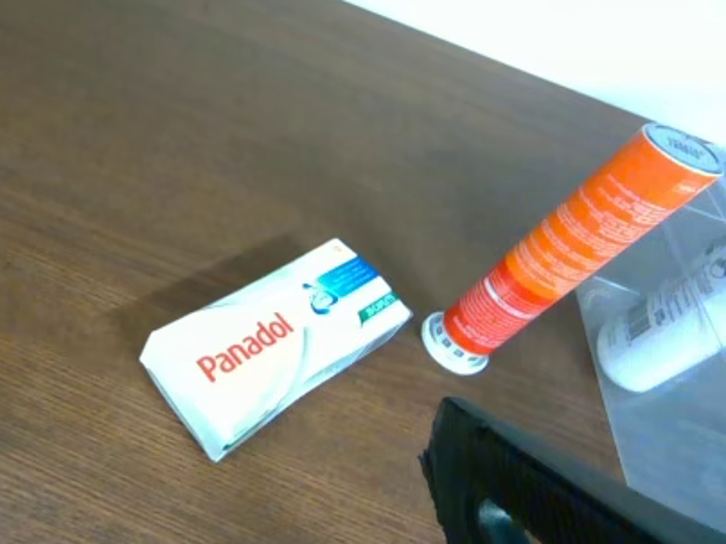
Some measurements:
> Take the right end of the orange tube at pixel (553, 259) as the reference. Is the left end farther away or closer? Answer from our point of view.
farther away
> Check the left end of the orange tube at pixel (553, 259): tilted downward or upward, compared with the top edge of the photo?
down
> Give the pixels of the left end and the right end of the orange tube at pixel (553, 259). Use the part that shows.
(435, 357) and (698, 139)
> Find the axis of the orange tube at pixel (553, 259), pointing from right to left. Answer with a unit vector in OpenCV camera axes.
x=-0.47, y=0.59, z=0.66
